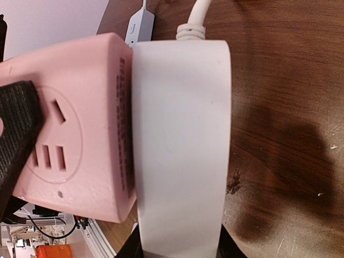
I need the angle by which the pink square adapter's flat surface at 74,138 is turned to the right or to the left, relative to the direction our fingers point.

Right by 3 degrees

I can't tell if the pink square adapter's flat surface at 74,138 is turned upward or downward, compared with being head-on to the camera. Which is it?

Down

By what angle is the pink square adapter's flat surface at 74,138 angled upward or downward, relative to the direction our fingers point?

Up by 14 degrees

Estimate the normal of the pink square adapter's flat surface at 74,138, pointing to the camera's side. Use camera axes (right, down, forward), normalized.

[0.02, 0.18, -0.98]

